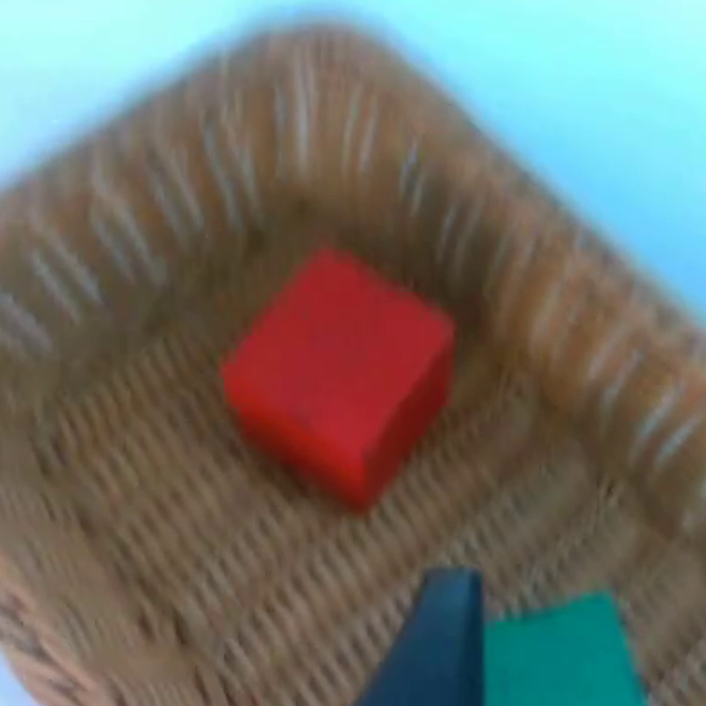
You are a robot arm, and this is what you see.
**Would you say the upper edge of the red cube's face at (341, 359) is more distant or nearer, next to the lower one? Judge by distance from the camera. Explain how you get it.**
Normal (right, down, forward): x=-0.10, y=-0.40, z=-0.91
Result: More distant

